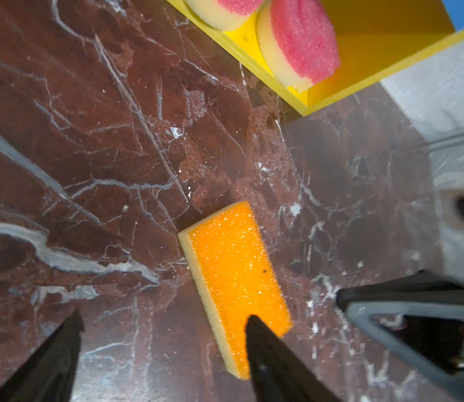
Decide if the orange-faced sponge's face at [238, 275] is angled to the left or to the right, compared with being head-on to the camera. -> right
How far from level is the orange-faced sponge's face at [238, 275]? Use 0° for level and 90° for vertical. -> 4 deg
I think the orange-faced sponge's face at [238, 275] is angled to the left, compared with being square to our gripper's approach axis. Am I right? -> no
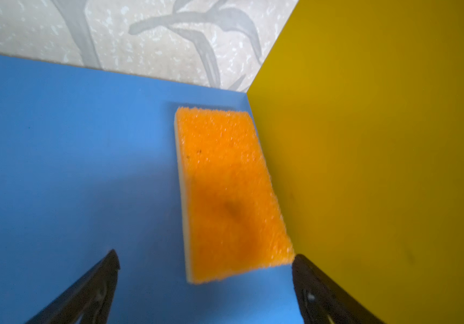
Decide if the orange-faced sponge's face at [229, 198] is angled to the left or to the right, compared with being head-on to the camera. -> right
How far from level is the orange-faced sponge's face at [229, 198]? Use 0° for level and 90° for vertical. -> 1 deg
